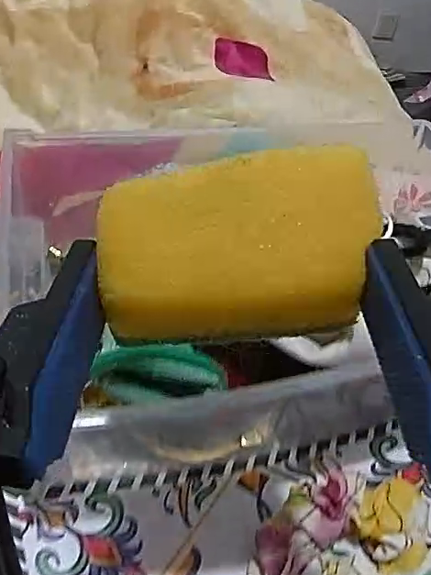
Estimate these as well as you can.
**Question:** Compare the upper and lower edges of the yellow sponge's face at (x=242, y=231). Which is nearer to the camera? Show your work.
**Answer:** Normal (right, down, forward): (0.01, -0.18, -0.98)
Result: The lower edge.

